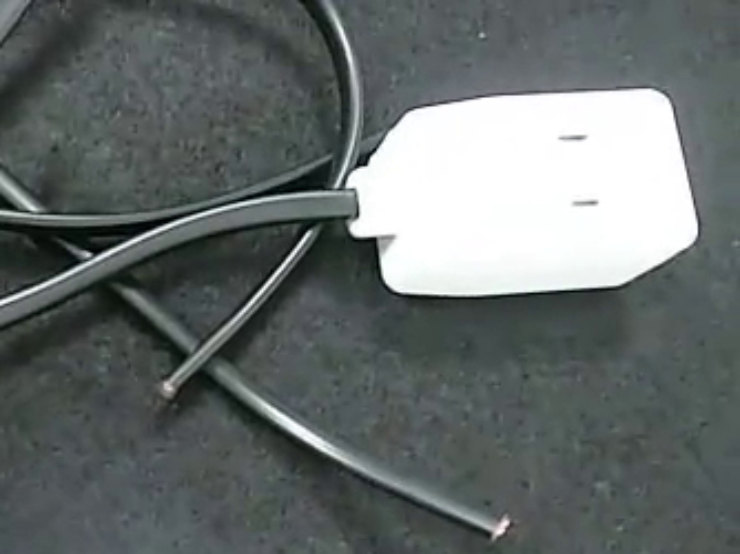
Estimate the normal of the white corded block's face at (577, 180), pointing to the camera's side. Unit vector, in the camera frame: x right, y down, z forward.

[0.30, -0.37, -0.88]

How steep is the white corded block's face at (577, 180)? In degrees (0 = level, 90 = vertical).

7°

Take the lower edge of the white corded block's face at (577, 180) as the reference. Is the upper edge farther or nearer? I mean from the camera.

Farther

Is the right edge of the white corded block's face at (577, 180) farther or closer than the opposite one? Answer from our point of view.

Farther

